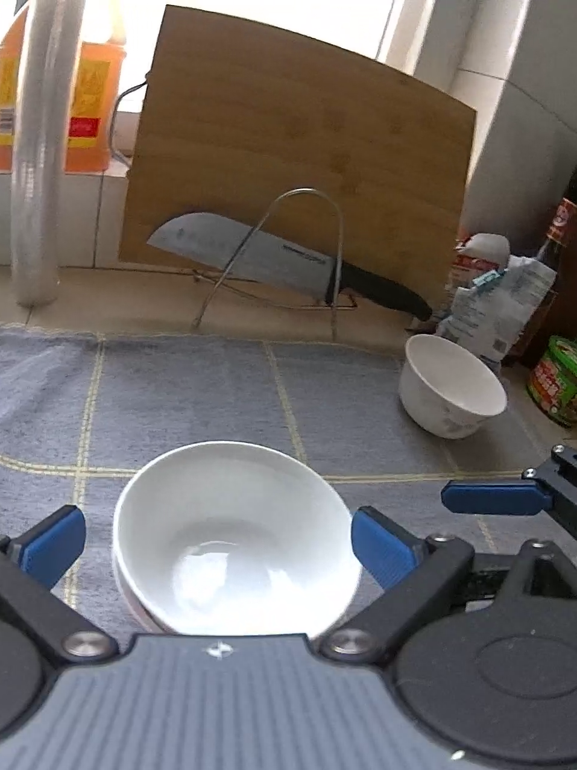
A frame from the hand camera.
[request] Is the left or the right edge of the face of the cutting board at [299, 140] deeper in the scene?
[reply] The right edge
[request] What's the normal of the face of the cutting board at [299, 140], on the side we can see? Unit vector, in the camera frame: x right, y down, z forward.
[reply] [0.34, 0.38, -0.86]
